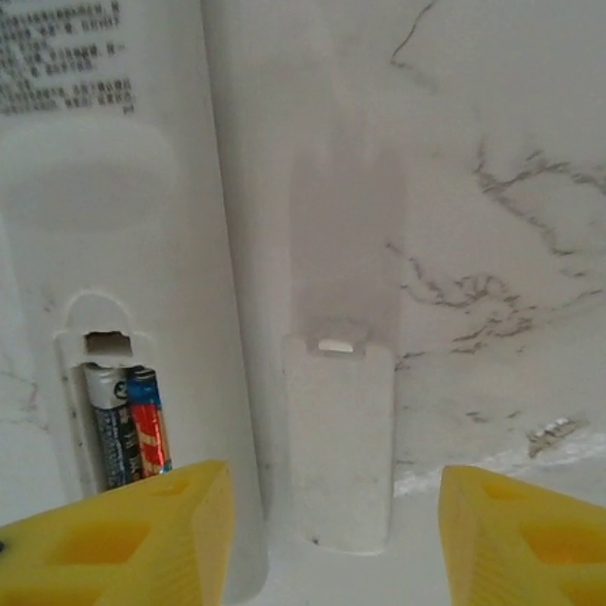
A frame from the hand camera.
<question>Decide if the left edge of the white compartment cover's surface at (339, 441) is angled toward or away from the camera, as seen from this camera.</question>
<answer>away from the camera</answer>
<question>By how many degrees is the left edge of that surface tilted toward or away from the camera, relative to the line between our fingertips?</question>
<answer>away from the camera by 12°</answer>
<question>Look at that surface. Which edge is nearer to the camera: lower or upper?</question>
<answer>the upper edge</answer>
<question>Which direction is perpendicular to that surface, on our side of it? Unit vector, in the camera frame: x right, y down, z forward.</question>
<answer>(-0.27, 0.31, -0.91)</answer>
